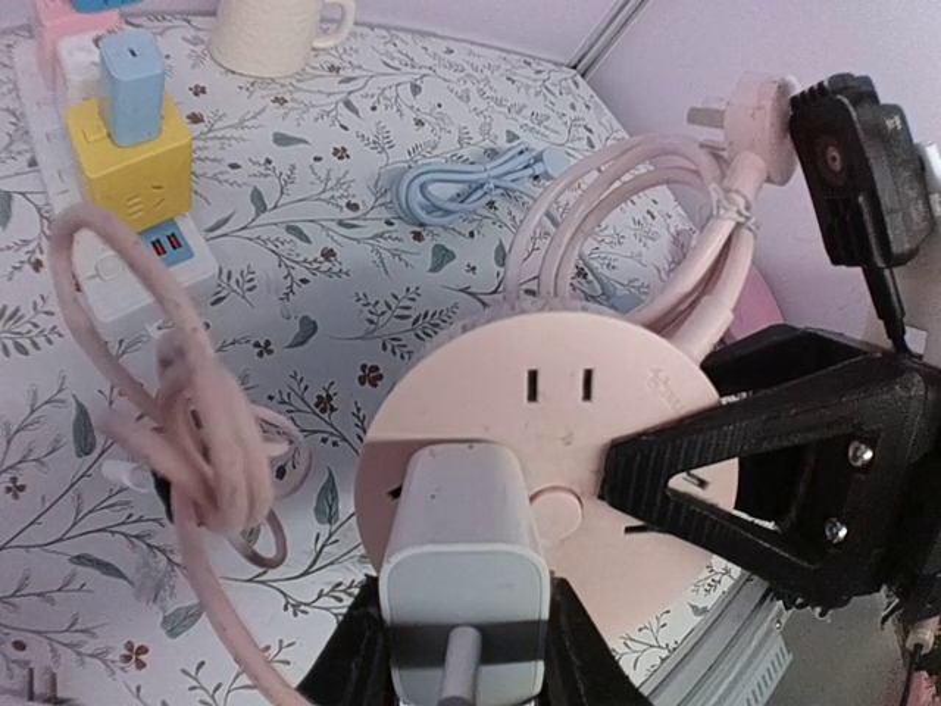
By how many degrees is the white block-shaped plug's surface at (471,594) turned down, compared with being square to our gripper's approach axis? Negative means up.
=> -19
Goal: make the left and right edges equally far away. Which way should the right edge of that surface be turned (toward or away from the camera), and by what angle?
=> 0°
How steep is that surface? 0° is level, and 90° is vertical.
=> 45°
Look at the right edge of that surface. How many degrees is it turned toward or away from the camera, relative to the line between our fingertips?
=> 0°
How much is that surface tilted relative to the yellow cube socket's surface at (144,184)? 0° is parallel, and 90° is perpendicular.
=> 81°
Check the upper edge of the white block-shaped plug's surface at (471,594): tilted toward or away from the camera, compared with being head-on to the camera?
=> Toward the camera
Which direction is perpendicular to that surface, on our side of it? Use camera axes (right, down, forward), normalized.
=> x=0.00, y=0.12, z=-0.99
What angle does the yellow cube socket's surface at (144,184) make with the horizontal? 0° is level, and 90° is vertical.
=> 89°
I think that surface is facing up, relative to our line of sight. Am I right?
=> No
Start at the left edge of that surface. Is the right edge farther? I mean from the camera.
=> Yes
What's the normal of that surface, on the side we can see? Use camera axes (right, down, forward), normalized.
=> x=0.61, y=0.79, z=-0.06
